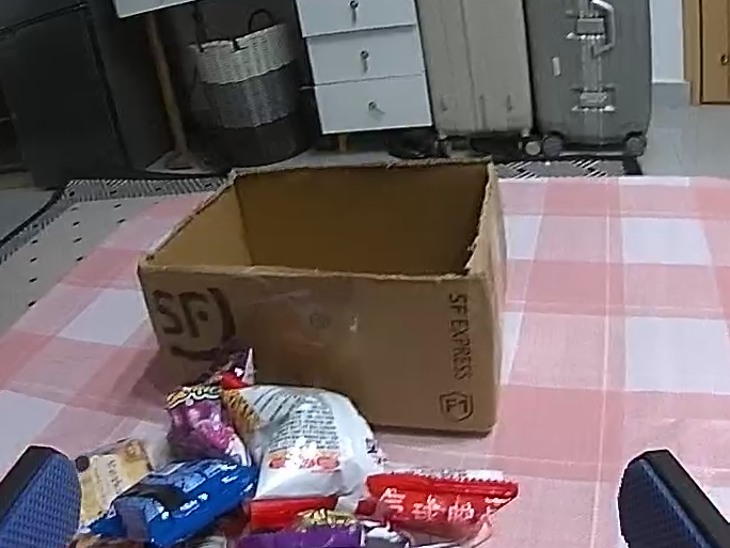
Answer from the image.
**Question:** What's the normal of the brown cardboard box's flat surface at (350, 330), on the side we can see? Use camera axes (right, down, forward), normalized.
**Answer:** x=-0.26, y=0.49, z=-0.83

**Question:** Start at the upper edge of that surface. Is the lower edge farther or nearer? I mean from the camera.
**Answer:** farther

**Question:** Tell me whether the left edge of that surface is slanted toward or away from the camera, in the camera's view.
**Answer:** away from the camera

